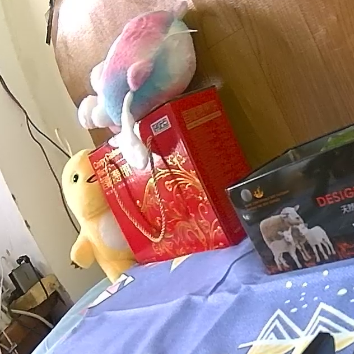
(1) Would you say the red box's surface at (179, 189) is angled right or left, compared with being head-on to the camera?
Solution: left
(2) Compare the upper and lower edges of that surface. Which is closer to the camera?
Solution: the upper edge
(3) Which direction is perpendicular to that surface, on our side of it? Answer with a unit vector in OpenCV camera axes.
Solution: [-0.65, 0.33, -0.69]
